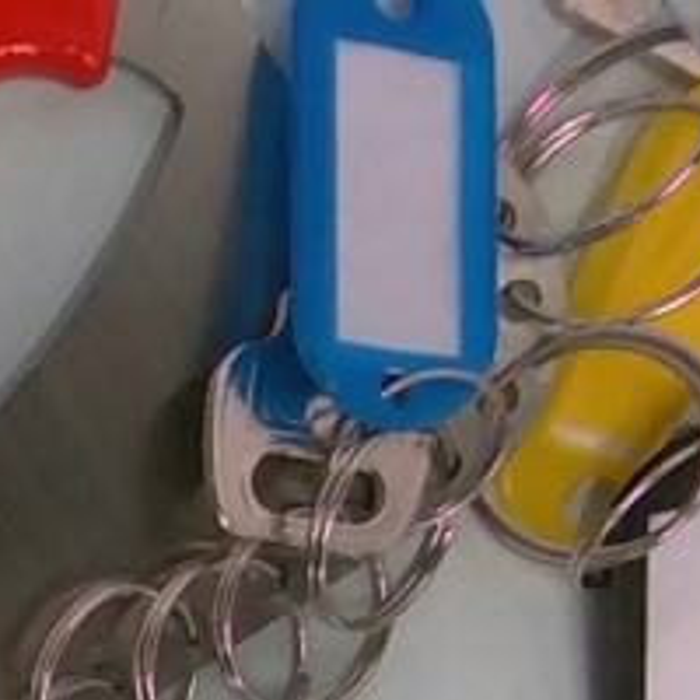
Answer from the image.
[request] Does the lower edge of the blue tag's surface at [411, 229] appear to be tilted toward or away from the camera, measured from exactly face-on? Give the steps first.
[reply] Normal (right, down, forward): [0.49, -0.32, -0.81]
Result: Toward
